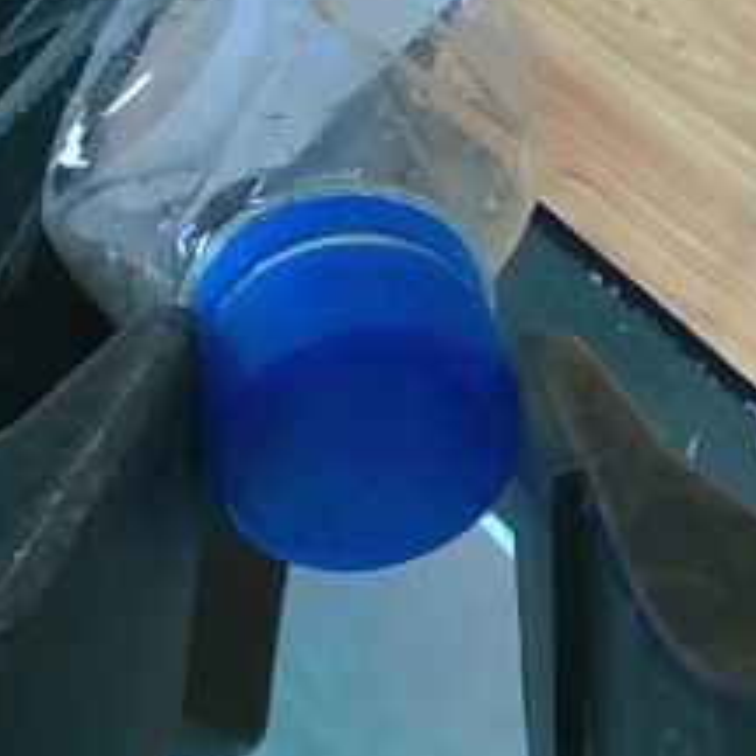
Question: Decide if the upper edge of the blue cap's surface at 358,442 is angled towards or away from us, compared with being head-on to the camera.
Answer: towards

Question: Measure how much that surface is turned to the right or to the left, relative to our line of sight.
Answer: 0°

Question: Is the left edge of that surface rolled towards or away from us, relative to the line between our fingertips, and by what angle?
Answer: 3° towards

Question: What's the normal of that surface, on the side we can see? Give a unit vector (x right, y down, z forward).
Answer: x=0.01, y=0.49, z=-0.87

